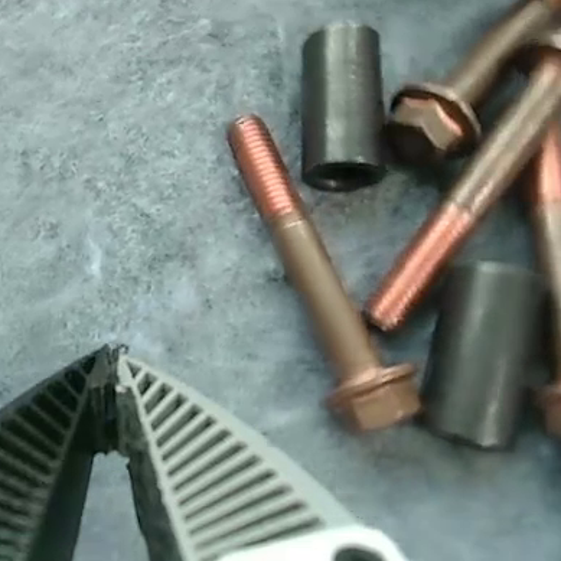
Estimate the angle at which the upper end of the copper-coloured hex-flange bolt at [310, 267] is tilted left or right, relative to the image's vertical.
Left by 26°.
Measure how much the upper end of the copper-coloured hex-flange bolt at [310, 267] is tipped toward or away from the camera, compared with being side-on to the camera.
Away from the camera by 17°.
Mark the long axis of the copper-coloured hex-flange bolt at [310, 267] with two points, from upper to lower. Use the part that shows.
[239, 117] and [387, 426]
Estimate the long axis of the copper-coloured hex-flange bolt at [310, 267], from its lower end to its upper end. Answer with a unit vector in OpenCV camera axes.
x=-0.39, y=-0.88, z=0.27
